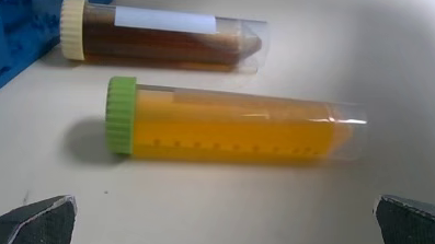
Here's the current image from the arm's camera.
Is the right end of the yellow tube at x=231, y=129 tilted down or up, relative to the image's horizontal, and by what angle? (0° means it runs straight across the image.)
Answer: down by 2°
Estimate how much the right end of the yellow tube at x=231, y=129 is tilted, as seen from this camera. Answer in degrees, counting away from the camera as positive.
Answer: 12
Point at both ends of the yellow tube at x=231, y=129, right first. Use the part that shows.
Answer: x=364, y=134 and x=105, y=124
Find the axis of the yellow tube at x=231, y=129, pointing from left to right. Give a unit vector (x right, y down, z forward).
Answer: [0.99, 0.04, 0.17]
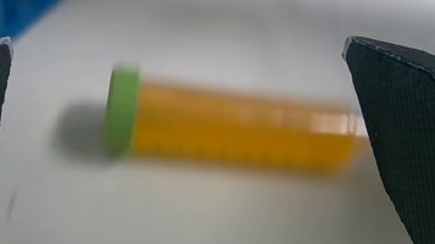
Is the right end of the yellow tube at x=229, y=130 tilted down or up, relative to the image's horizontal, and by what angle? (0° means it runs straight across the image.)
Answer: down by 6°
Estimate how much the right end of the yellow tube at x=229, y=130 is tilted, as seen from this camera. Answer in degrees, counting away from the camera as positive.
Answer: 15
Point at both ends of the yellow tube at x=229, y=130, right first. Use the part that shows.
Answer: x=364, y=144 and x=105, y=117
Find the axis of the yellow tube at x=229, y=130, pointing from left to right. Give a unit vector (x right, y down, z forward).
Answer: [0.97, 0.09, 0.23]
